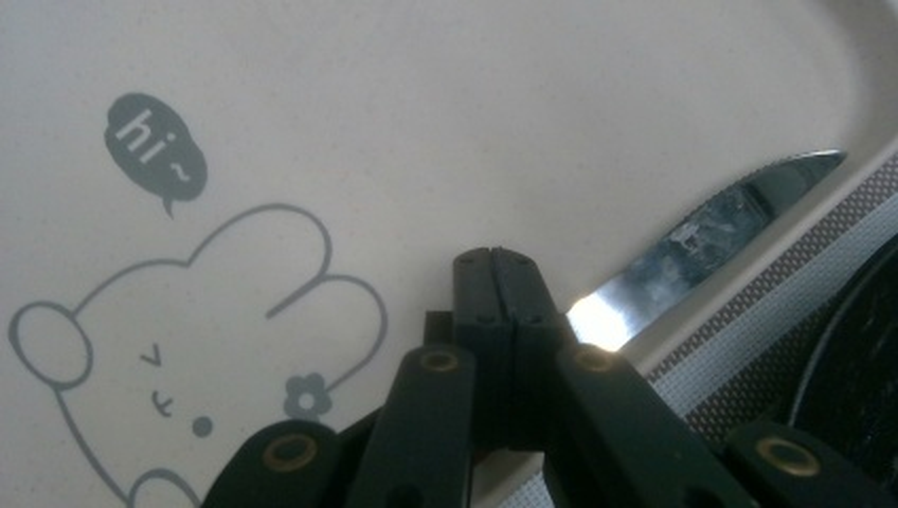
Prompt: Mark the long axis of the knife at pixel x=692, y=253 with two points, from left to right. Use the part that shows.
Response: x=579, y=339 and x=834, y=145

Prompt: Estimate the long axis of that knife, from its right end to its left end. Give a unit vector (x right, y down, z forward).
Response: [-0.82, 0.55, -0.17]

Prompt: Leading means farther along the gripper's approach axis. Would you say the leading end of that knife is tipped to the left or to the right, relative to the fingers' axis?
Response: Right.

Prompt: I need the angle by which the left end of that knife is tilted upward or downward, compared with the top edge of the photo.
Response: 37 degrees down.

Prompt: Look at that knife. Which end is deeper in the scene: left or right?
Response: Right.

